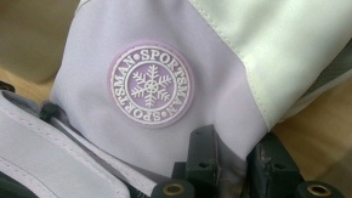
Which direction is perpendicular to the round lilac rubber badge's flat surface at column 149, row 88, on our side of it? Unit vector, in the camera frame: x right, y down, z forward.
x=-0.18, y=0.15, z=-0.97
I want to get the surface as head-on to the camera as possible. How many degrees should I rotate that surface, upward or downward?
turn it upward by 7°
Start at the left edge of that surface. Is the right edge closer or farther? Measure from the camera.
closer
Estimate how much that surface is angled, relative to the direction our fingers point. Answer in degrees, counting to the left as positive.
5
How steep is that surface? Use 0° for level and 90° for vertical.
42°
